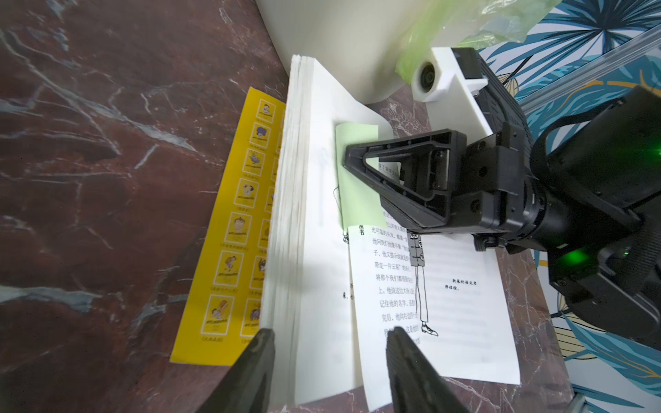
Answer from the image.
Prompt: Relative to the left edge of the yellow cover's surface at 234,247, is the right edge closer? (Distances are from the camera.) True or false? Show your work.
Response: Normal (right, down, forward): (0.59, -0.28, -0.75)
Result: false

